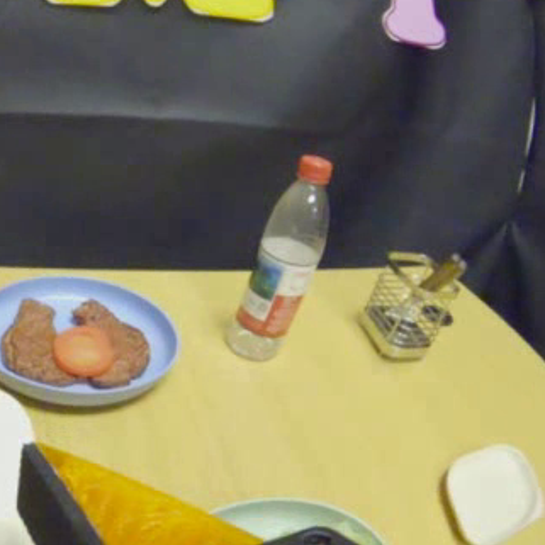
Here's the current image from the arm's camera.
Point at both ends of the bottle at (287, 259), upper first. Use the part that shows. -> (315, 155) and (248, 359)
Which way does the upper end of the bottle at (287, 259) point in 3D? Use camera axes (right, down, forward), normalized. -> x=0.29, y=-0.91, z=-0.30
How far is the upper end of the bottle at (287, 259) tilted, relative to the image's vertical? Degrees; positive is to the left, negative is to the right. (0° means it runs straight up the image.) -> -18
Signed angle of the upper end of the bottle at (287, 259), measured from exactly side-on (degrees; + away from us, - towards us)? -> -16
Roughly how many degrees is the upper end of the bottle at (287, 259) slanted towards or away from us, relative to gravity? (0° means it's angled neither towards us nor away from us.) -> 8° away from us
